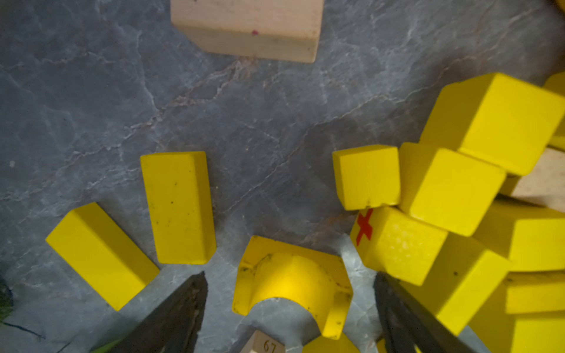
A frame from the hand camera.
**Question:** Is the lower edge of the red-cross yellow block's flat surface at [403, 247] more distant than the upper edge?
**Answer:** yes

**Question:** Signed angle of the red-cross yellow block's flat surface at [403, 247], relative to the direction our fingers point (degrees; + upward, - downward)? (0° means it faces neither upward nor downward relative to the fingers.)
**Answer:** 15

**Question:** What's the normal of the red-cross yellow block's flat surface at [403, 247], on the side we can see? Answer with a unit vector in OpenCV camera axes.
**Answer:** [-0.11, 0.22, -0.97]

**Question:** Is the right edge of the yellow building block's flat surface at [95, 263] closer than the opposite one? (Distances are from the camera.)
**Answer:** yes

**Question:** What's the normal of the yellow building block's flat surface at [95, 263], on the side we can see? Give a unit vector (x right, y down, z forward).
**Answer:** [-0.08, 0.23, -0.97]

